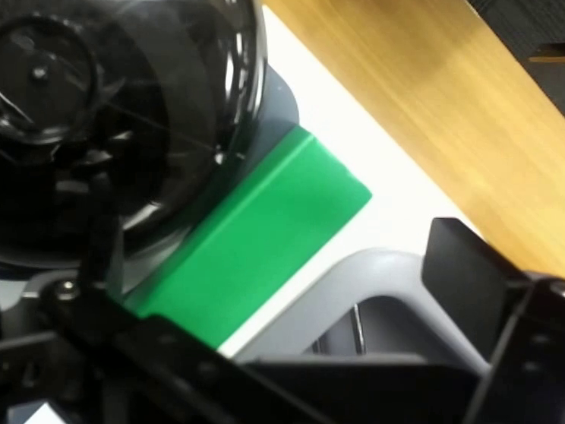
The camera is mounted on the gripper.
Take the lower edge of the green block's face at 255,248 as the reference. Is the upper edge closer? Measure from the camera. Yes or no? yes
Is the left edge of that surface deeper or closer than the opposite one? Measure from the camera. closer
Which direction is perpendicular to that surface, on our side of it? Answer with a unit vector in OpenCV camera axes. x=0.28, y=0.33, z=-0.90
